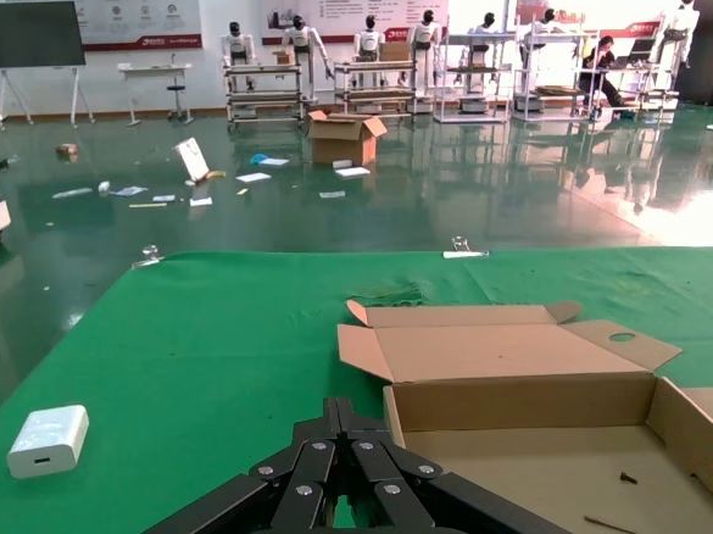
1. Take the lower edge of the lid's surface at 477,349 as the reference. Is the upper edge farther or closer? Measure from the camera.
Farther.
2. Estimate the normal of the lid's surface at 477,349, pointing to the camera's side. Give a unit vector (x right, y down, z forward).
(0.00, -0.97, -0.24)
